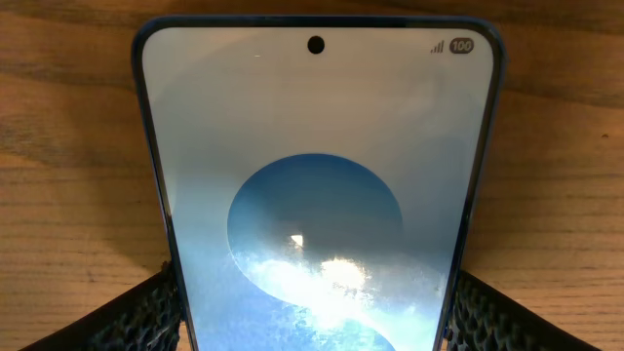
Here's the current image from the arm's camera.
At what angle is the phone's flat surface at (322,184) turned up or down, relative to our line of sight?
down by 23 deg
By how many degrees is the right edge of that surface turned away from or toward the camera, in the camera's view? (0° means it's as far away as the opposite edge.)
away from the camera by 2 deg
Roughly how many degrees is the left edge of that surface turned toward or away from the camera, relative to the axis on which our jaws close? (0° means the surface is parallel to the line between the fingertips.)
toward the camera by 1 deg
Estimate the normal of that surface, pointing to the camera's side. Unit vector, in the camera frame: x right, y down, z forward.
(0.01, 0.37, -0.93)
